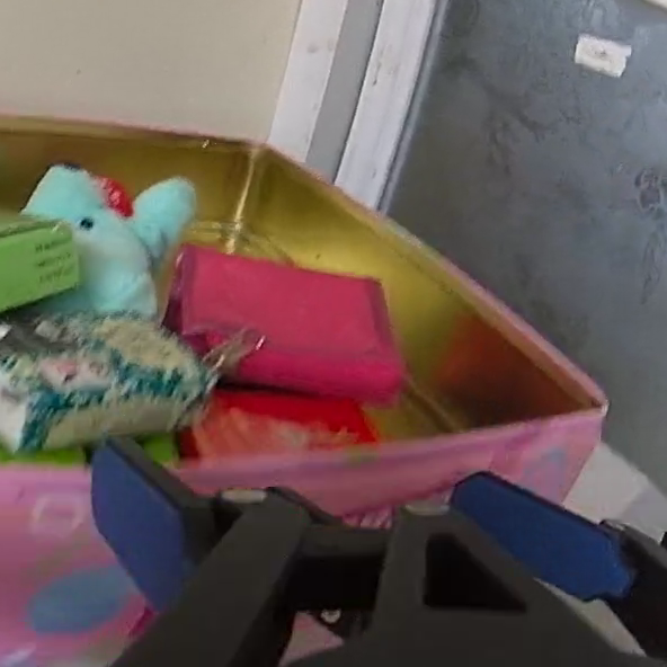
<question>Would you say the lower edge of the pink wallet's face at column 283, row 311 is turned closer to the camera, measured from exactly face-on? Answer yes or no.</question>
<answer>yes</answer>
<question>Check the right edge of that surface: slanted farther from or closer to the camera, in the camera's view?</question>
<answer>farther</answer>
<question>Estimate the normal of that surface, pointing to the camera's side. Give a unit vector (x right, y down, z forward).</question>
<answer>(0.33, -0.75, -0.57)</answer>
